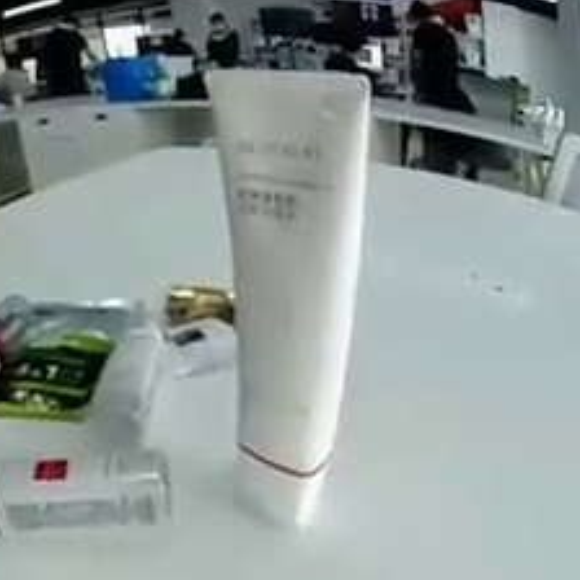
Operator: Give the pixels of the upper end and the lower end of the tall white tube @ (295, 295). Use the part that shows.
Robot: (282, 70) and (278, 523)
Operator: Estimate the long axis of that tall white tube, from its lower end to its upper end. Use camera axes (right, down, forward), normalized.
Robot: x=0.03, y=-0.95, z=-0.32
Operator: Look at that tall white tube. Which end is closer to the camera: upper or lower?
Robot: Upper
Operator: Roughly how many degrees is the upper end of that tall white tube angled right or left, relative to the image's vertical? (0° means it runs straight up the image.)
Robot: 0°
